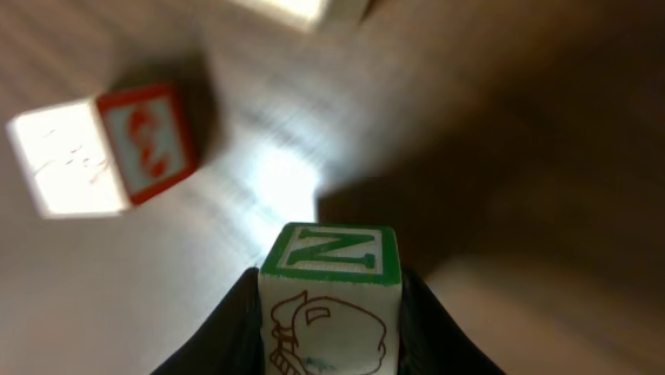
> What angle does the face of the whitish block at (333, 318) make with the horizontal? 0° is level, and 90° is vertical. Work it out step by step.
Normal (right, down, forward): [-0.07, 0.29, -0.95]
Up: [-0.31, 0.37, -0.87]
Result: 16°.
